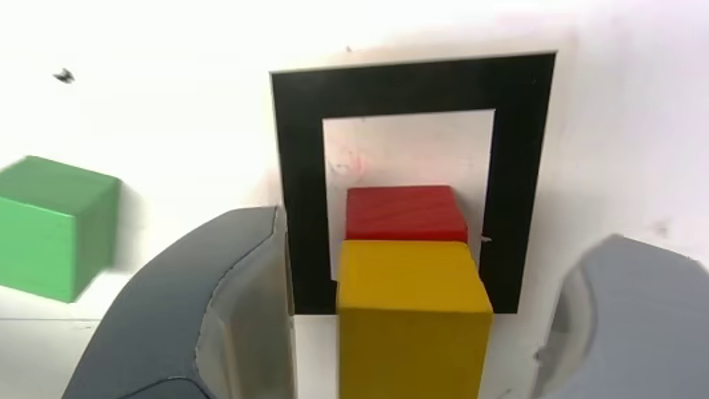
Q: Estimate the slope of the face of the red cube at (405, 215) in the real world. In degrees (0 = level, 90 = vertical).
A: 89 degrees
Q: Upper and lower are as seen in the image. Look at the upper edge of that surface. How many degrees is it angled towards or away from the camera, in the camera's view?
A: 65 degrees away
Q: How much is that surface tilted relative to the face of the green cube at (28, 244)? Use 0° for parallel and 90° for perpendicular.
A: 88 degrees
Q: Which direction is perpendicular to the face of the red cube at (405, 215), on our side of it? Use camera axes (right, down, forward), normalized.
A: x=-0.01, y=-0.92, z=-0.40
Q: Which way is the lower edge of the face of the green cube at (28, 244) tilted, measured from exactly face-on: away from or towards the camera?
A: Away
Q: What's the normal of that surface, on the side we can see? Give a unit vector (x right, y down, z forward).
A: x=0.01, y=0.36, z=-0.93
